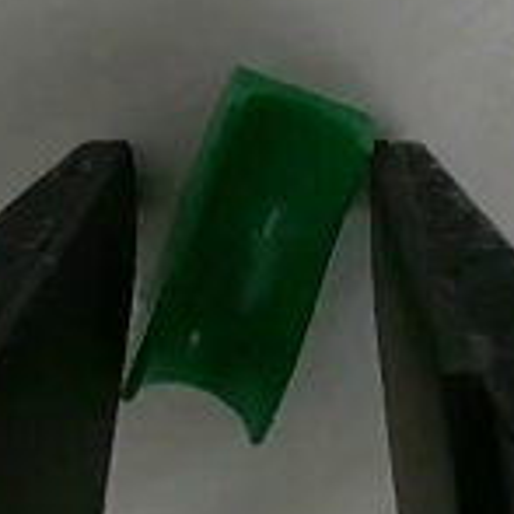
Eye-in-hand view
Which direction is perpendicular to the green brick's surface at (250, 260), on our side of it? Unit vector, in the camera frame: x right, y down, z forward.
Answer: (0.02, 0.32, -0.95)
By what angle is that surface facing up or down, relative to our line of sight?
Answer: 19° down
